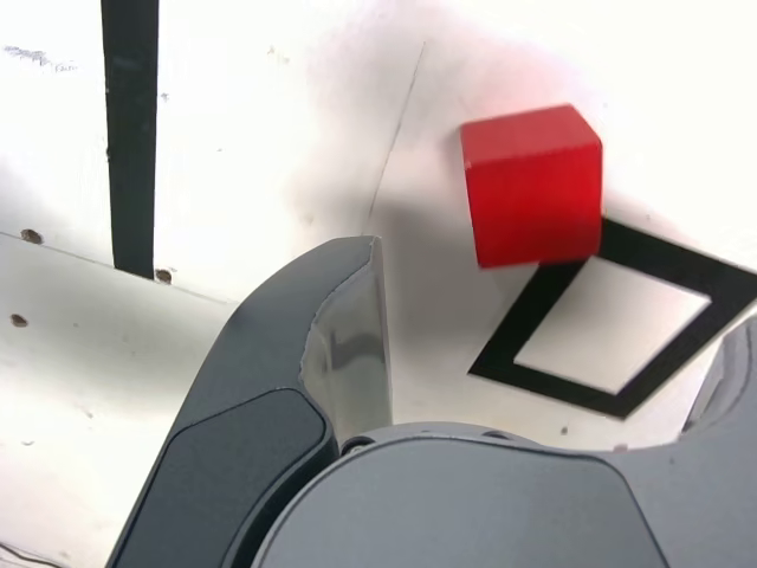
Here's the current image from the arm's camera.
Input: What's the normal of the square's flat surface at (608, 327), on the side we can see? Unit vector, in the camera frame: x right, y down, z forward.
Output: x=-0.09, y=0.59, z=-0.80
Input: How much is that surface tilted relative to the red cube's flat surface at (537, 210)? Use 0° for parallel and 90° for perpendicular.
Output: 3°.
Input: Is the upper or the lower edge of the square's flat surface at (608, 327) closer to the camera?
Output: Upper.
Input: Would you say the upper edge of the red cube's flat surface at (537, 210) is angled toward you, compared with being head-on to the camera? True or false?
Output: True.
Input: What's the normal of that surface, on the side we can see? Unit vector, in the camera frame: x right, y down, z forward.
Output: x=-0.09, y=0.55, z=-0.83
